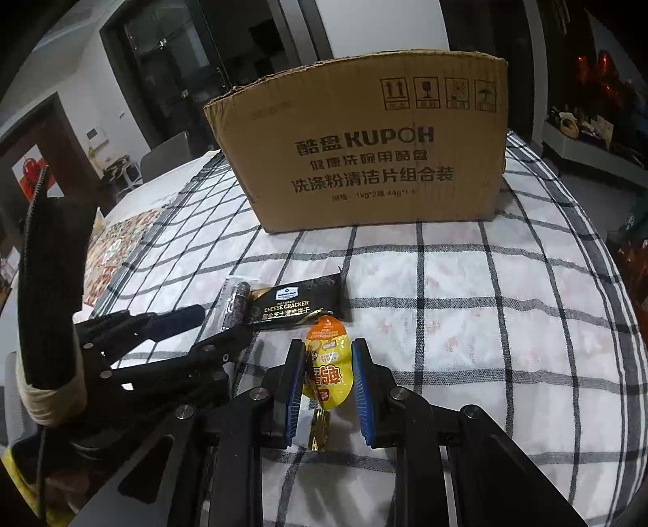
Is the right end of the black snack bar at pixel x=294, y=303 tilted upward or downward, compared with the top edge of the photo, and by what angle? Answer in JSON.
{"direction": "up", "degrees": 12}
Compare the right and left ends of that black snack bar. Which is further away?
left
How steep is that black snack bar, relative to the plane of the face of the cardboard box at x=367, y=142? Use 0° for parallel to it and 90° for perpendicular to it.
11°
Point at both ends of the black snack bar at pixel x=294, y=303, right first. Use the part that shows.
x=345, y=292 and x=244, y=314
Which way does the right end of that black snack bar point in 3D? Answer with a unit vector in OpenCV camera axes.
[0.94, -0.25, -0.23]
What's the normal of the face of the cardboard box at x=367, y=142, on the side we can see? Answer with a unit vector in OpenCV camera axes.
[-0.16, 0.77, -0.62]
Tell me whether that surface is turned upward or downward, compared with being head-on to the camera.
down
